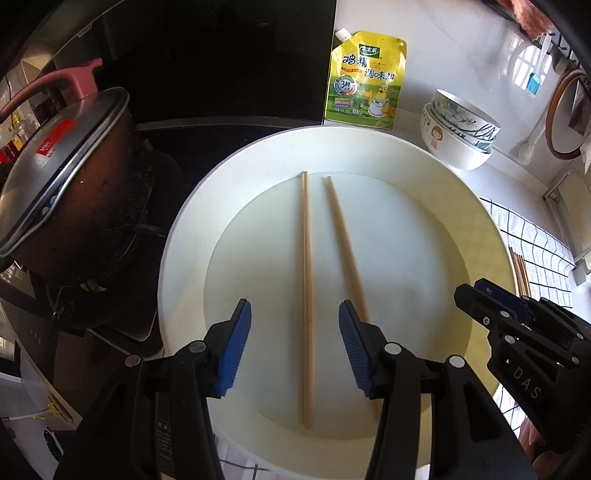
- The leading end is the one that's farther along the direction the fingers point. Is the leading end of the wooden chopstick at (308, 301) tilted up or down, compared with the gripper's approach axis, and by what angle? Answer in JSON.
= {"direction": "up", "degrees": 48}
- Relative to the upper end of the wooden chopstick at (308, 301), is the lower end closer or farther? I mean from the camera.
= closer
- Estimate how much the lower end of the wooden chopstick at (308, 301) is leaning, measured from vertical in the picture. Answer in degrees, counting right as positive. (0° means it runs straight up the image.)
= 1
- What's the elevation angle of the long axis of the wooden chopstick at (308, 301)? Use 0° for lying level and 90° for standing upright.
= 0 degrees
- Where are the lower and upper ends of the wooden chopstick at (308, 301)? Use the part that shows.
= (308, 428) and (305, 171)
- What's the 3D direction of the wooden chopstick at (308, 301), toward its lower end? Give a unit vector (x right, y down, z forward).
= [-0.01, 0.87, -0.48]
